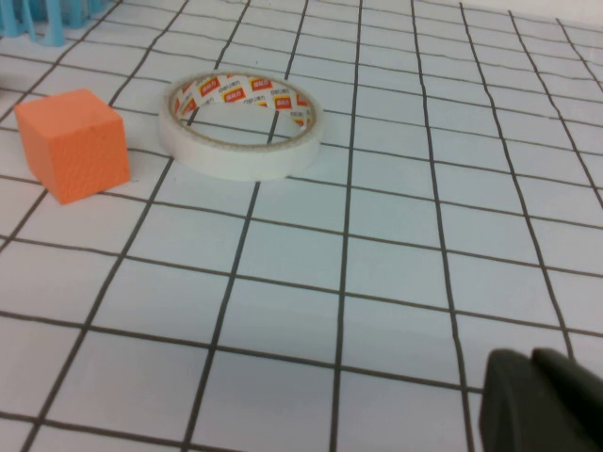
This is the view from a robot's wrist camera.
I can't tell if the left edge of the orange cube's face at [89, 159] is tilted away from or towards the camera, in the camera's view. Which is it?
towards
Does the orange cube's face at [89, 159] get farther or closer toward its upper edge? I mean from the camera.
closer
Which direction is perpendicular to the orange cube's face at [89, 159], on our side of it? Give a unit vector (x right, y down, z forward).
x=0.67, y=0.54, z=-0.51
